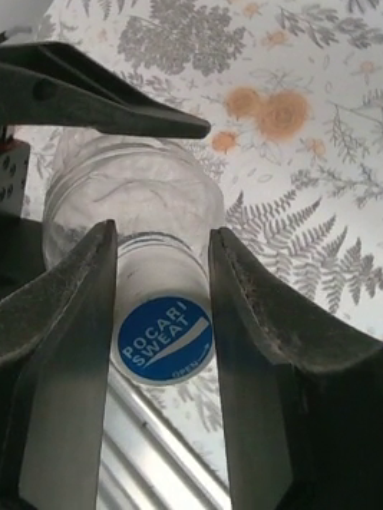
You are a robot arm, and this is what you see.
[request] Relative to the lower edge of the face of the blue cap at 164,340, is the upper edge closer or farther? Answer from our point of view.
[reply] Closer.
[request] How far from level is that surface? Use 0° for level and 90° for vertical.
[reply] 53 deg.
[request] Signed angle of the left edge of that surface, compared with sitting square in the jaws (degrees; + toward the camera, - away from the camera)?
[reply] 7
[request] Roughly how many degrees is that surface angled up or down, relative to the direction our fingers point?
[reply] Up by 35 deg.
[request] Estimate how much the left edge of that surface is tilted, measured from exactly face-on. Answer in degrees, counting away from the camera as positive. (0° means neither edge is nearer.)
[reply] -8
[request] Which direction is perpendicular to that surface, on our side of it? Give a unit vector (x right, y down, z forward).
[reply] x=0.16, y=0.41, z=-0.90
